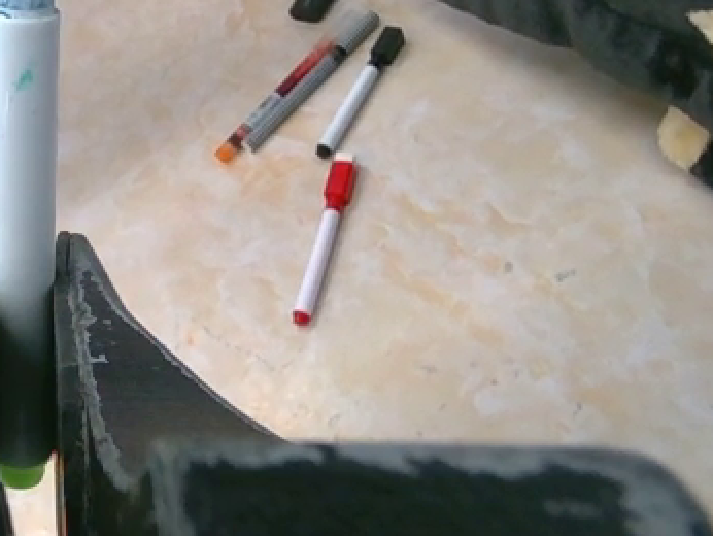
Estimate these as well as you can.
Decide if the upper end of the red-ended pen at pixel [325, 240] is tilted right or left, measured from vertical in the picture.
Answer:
right
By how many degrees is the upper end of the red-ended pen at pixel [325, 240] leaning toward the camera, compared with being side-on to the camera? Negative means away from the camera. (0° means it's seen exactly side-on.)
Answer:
-27
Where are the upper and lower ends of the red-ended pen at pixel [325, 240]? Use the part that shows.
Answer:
[348, 154] and [301, 325]
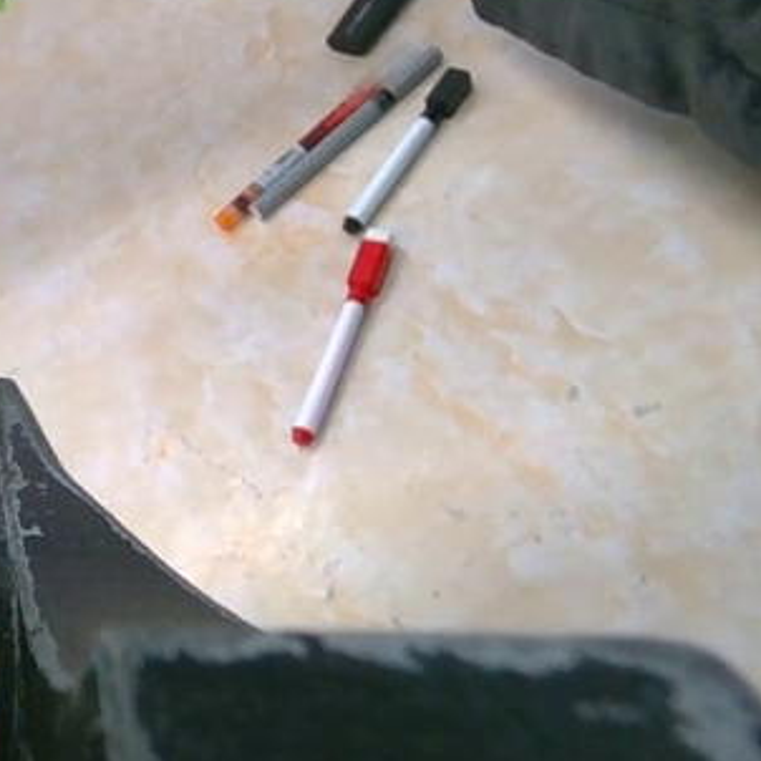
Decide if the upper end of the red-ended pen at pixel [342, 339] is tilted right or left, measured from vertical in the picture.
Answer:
right
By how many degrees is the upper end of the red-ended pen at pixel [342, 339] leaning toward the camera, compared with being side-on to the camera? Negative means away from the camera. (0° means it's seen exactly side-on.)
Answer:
-24
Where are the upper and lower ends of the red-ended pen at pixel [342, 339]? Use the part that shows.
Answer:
[384, 231] and [300, 447]
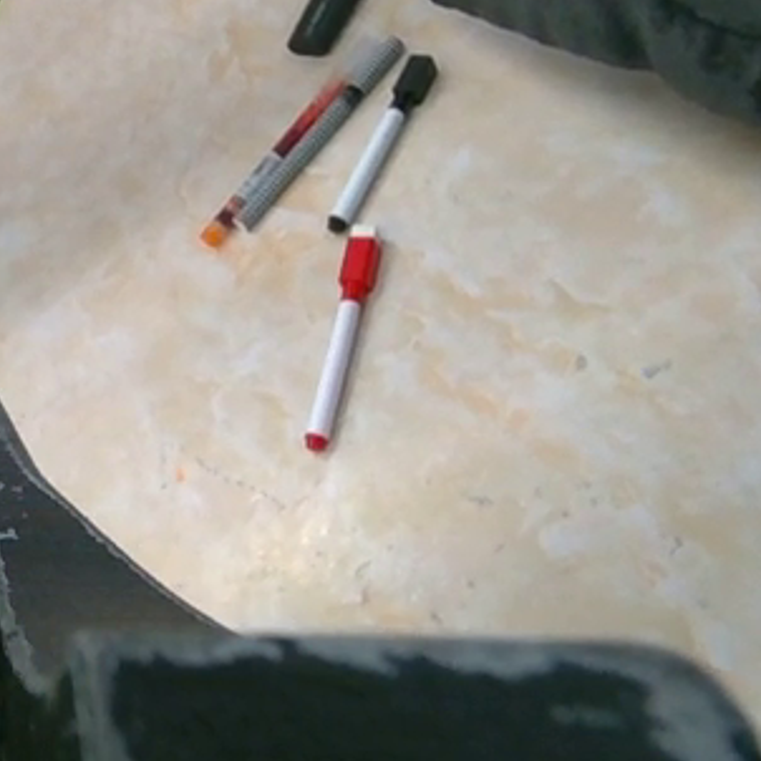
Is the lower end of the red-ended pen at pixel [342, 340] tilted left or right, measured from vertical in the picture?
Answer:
left
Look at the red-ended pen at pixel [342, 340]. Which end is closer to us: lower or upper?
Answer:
lower
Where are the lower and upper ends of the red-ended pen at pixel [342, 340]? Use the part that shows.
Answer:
[315, 452] and [369, 227]
